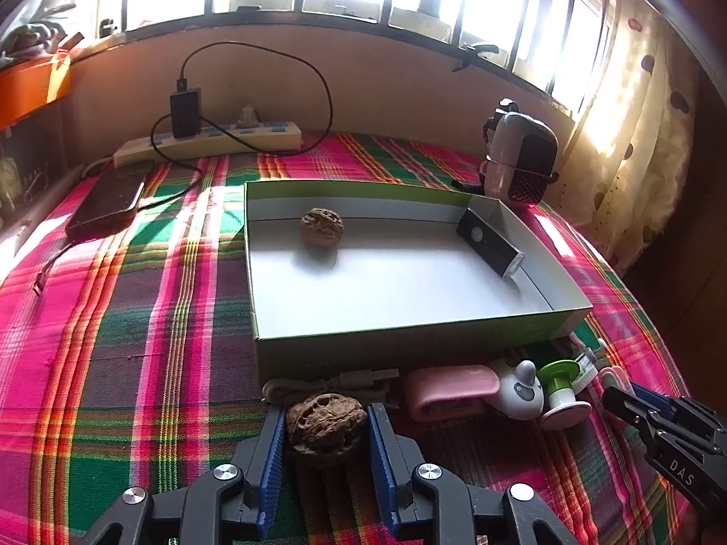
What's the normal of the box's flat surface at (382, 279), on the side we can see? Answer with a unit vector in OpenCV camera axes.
[0.21, -0.75, -0.63]

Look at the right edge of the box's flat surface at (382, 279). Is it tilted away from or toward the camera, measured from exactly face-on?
away

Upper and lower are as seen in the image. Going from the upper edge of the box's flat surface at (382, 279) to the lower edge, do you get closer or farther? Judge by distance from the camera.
closer

